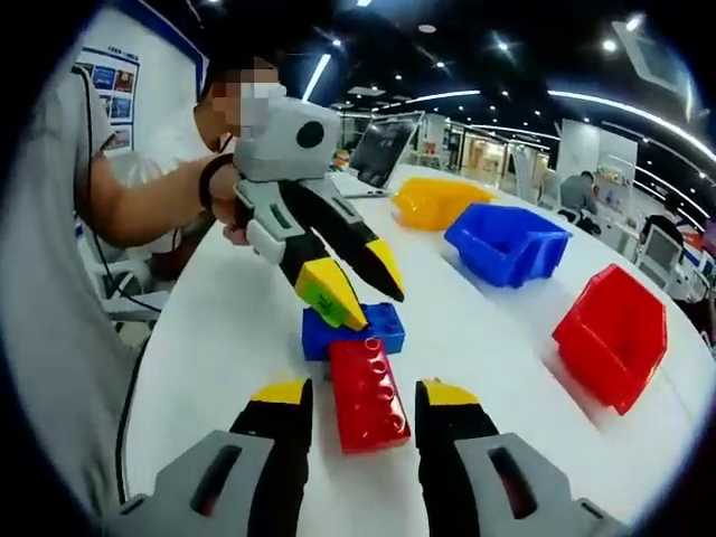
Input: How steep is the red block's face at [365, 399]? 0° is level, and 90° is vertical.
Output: 11 deg
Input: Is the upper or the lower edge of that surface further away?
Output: the upper edge
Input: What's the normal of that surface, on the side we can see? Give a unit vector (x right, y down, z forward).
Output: (-0.04, -0.76, -0.65)
